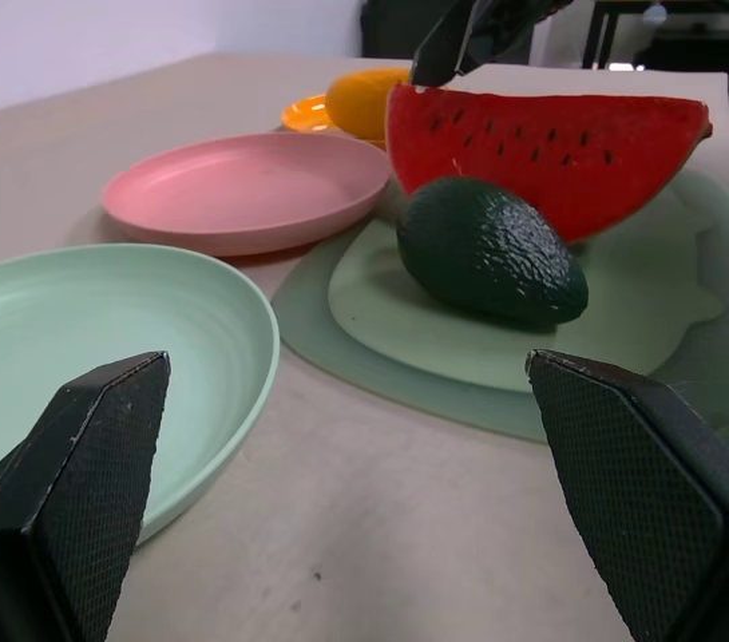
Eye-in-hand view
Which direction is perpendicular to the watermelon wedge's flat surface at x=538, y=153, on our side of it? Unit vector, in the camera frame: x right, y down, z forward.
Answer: (-0.42, 0.13, -0.90)
